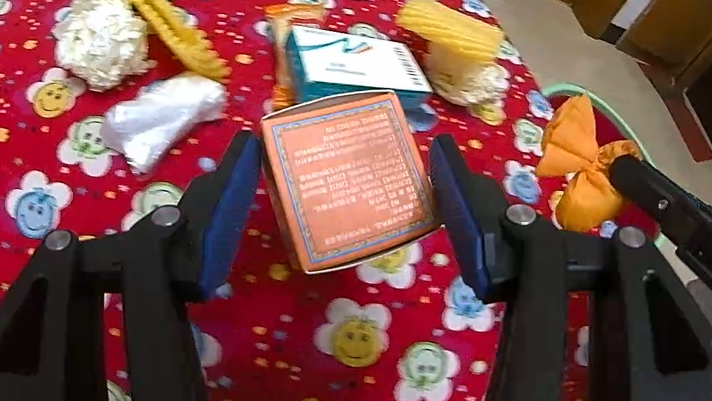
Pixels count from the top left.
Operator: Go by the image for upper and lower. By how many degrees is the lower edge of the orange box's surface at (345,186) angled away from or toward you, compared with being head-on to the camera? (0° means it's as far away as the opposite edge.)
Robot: 13° toward
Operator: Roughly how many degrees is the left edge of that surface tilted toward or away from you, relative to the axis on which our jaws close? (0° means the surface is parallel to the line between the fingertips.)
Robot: 10° toward
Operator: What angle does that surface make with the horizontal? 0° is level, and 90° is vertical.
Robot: 16°
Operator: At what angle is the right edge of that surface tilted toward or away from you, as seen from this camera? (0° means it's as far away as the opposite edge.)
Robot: 11° away
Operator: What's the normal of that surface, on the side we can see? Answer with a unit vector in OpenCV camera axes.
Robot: x=0.21, y=-0.18, z=-0.96
